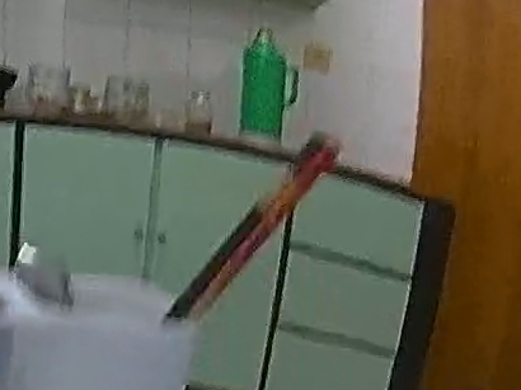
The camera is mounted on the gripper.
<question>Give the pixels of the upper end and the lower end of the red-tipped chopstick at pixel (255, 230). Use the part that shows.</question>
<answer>(335, 139) and (173, 323)</answer>
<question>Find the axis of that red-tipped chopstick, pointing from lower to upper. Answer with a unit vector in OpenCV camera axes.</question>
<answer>[0.64, -0.75, -0.13]</answer>
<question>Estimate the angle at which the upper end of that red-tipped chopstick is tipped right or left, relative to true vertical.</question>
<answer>31 degrees right</answer>
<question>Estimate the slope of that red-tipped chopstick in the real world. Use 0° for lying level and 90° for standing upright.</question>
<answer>58 degrees</answer>
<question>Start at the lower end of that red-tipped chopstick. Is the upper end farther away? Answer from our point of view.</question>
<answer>no</answer>
